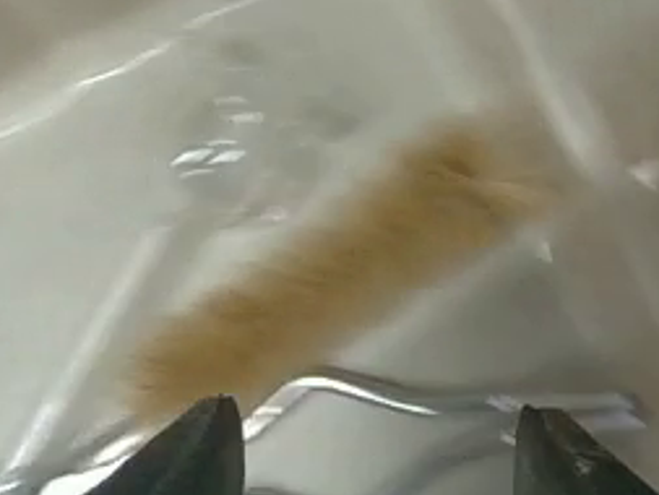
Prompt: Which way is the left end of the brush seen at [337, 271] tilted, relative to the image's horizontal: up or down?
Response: Down.

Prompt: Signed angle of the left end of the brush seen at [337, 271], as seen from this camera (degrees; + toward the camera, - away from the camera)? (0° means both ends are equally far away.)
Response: -6

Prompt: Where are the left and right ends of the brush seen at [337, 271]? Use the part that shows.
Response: [130, 414] and [542, 131]

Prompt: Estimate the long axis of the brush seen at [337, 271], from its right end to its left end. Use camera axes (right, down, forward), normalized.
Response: [-0.82, 0.57, 0.09]

